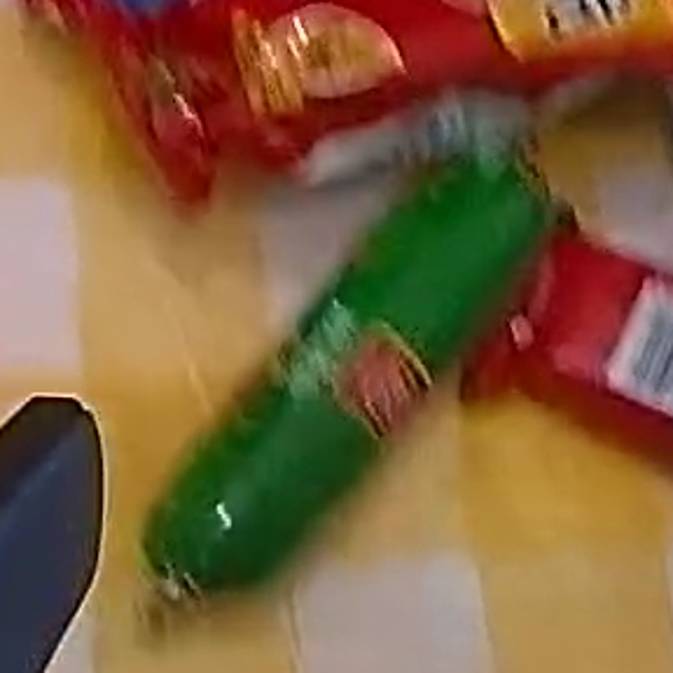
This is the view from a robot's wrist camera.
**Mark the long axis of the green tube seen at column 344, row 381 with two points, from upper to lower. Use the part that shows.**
column 524, row 165 and column 162, row 595

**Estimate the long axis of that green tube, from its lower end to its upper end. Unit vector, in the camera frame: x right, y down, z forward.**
x=0.61, y=-0.72, z=0.34

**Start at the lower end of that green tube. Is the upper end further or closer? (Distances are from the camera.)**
Further

